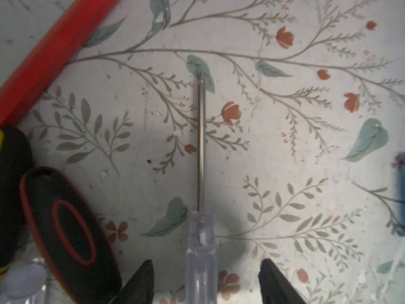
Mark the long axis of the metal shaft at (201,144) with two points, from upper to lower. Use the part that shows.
(201,73) and (200,211)
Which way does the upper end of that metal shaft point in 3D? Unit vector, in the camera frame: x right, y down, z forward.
x=0.01, y=-1.00, z=0.04
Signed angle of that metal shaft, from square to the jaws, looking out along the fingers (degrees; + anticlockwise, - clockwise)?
-1
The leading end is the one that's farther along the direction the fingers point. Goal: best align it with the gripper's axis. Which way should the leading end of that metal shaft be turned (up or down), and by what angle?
turn it down by 65°
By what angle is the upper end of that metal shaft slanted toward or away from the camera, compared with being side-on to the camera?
away from the camera by 5°
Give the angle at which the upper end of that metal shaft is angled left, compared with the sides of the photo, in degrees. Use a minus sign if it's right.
0
